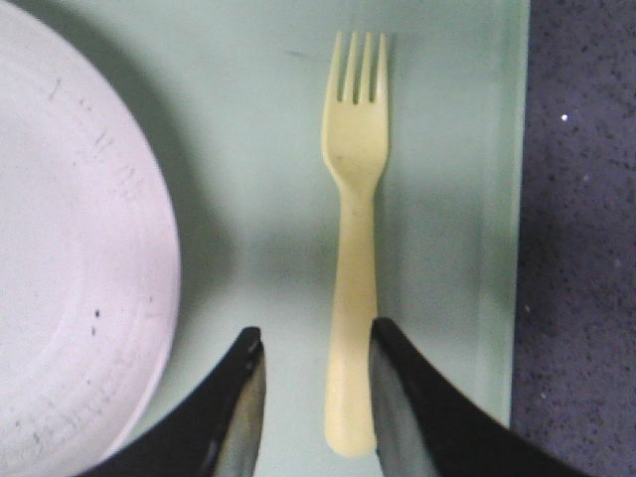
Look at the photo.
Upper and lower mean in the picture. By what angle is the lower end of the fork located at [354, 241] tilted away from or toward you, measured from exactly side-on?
1° away
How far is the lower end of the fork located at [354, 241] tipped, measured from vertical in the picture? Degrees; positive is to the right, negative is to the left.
-2
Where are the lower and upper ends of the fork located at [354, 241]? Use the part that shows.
[348, 456] and [360, 32]
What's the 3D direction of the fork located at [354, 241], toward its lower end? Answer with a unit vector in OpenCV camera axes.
(-0.03, 1.00, 0.02)
